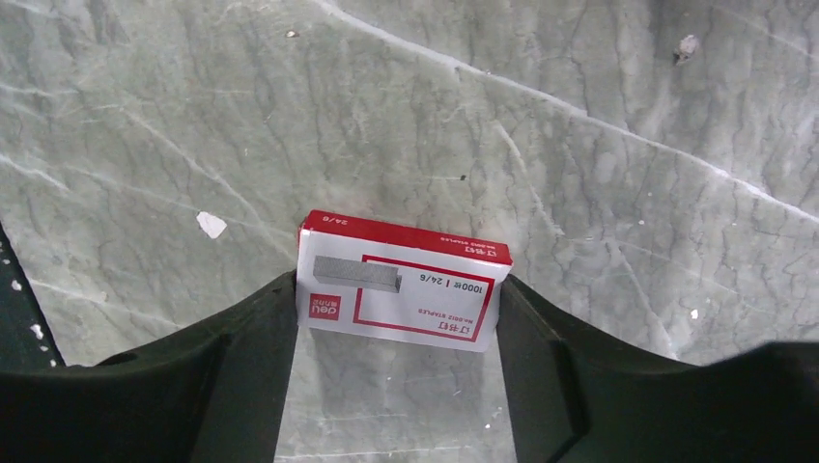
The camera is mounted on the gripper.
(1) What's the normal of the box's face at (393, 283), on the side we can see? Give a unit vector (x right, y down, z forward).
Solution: (-0.04, 0.39, -0.92)
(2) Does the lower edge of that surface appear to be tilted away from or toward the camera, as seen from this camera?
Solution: Away from the camera.
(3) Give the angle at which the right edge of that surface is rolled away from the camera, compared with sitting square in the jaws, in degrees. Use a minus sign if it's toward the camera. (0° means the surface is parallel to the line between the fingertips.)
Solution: -1
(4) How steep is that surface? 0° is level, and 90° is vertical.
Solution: 2°.
